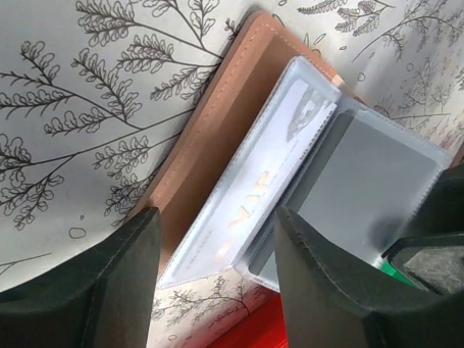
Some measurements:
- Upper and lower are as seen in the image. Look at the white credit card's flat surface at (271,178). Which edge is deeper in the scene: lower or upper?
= Lower.
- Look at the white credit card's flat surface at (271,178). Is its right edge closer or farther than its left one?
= Farther.
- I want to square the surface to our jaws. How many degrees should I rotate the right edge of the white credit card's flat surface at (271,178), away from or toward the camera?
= Turn it toward the camera by 45°.
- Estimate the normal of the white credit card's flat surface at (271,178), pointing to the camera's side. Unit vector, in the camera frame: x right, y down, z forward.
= x=0.71, y=0.52, z=-0.47
